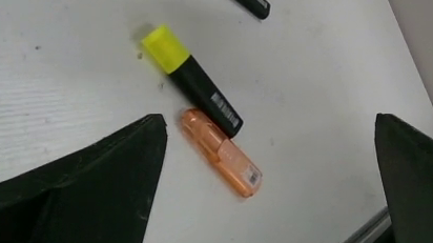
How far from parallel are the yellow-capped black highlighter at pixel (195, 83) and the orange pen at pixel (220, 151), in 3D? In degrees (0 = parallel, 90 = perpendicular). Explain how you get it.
Ends: lower (238, 132); upper (151, 32)
Axis, upper to lower (right, down, forward): (0.63, 0.71, 0.30)
Other ends: upper (185, 112); lower (256, 191)
Other axis, lower to upper: (-0.64, -0.74, -0.19)
Result: 6 degrees
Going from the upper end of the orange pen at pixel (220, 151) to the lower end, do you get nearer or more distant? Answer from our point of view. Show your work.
Ends: lower (256, 191); upper (185, 112)
Axis, upper to lower (right, down, forward): (0.64, 0.74, 0.19)
Result: more distant
